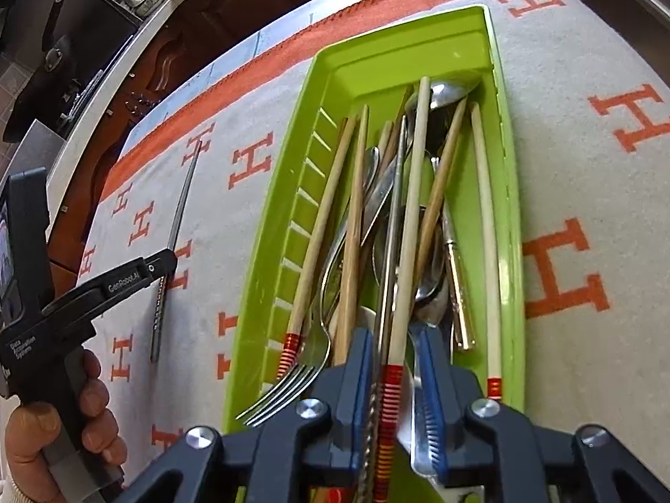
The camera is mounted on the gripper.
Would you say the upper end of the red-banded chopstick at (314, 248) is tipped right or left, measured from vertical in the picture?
right
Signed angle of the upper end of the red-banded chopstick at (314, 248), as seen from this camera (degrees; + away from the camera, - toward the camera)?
29
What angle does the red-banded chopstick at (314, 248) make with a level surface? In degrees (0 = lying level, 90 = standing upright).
5 deg
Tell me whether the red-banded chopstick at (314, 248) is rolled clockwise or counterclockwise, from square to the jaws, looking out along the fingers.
clockwise
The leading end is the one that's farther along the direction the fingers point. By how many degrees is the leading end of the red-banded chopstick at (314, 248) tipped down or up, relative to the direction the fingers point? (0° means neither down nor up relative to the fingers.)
47 deg up
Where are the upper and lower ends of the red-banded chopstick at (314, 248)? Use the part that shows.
(352, 117) and (283, 380)
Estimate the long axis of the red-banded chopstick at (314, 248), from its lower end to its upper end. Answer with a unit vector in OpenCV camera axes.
(0.21, -0.88, 0.42)
